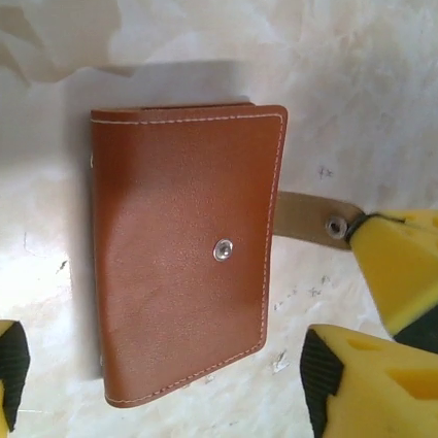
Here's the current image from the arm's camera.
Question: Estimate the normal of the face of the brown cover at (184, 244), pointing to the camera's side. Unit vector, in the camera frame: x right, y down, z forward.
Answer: (0.62, 0.30, -0.73)

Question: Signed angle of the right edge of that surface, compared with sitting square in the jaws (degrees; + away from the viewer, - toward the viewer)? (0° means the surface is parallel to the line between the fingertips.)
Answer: 31

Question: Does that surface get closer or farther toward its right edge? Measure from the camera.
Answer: Farther

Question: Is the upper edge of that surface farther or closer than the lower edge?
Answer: Closer

